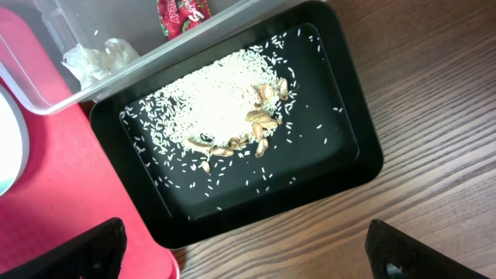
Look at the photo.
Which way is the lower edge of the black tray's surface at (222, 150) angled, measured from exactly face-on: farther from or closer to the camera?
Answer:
farther
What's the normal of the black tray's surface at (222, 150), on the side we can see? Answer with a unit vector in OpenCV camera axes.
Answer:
[-0.06, 0.24, -0.97]
